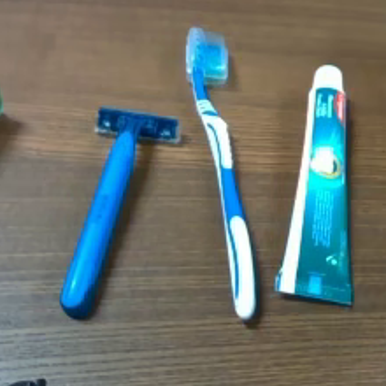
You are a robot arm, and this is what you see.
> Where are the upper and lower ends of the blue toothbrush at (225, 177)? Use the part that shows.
(195, 28) and (253, 320)
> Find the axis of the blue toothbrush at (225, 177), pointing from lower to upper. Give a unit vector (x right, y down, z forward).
[-0.11, -0.76, 0.64]
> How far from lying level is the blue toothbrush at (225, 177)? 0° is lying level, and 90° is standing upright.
1 degree
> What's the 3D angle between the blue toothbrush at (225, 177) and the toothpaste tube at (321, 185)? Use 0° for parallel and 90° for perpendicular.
18 degrees
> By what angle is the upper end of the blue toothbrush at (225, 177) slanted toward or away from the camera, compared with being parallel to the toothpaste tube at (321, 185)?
8 degrees away from the camera
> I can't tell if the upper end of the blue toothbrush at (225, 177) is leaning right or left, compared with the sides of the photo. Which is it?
Left
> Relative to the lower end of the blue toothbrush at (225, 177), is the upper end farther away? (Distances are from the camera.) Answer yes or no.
Yes
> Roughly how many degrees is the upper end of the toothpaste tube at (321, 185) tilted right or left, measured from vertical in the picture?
3 degrees right
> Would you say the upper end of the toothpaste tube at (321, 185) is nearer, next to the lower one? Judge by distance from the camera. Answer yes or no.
No
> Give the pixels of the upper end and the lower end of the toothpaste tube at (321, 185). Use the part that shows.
(328, 65) and (315, 302)
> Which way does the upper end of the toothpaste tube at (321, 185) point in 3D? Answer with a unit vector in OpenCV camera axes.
[0.16, -0.84, 0.52]
